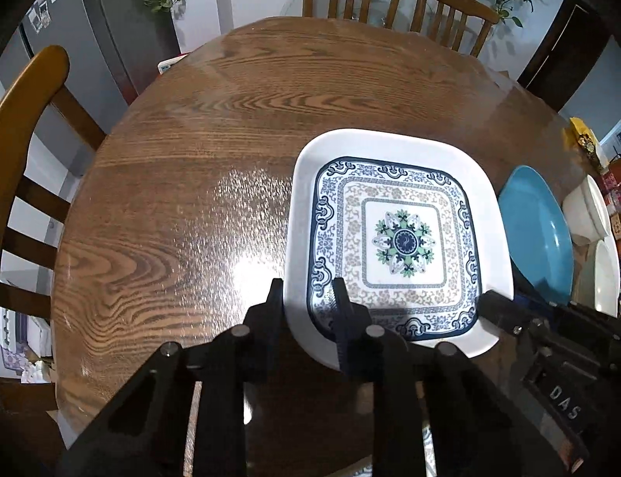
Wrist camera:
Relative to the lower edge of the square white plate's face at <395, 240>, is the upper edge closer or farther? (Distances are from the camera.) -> Farther.
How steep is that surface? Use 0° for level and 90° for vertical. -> 2°.
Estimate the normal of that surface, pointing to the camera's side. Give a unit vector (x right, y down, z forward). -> x=0.03, y=-0.31, z=-0.95
